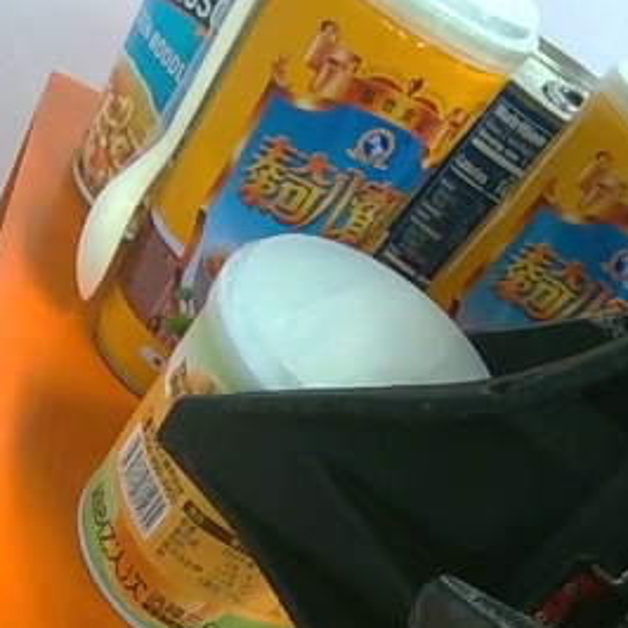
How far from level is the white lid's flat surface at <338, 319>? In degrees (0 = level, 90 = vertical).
4 degrees
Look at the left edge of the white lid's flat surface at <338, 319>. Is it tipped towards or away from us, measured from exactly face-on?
towards
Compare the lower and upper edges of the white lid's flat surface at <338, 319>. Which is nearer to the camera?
the lower edge
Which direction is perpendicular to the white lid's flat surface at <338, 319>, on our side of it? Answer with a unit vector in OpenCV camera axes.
(0.51, -0.68, -0.53)
